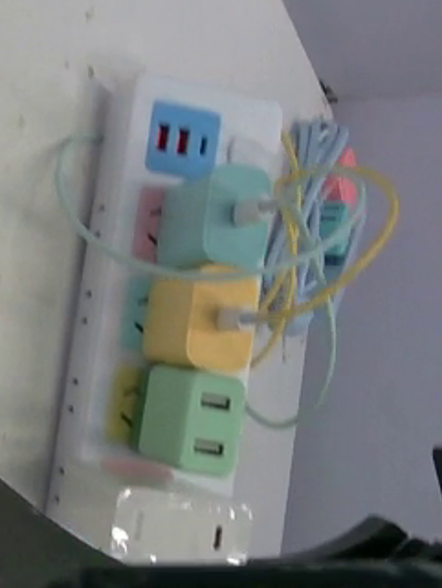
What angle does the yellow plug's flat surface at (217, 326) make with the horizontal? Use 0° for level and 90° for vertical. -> 38 degrees
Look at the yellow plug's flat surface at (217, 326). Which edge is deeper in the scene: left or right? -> the right edge
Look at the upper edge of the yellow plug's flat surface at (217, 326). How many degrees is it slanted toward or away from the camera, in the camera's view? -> toward the camera by 2 degrees
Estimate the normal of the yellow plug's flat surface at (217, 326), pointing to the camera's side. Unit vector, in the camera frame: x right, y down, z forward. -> (0.58, -0.01, -0.82)
